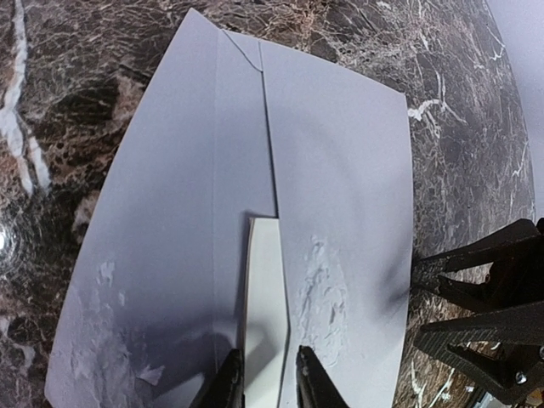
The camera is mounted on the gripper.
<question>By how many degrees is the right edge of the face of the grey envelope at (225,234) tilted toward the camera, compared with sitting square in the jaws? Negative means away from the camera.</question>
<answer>-30</answer>
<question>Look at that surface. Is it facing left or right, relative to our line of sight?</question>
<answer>right</answer>
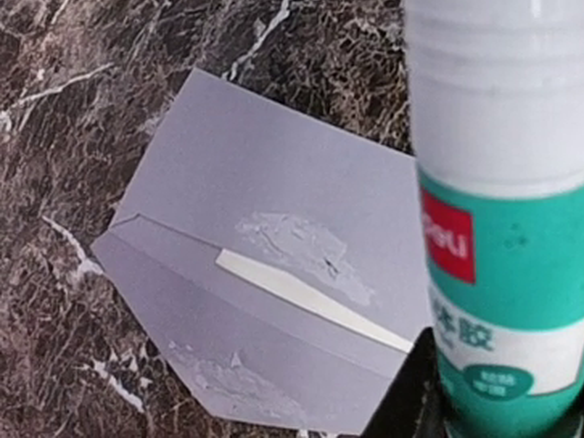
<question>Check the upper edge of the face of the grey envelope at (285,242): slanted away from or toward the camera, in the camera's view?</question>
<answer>away</answer>
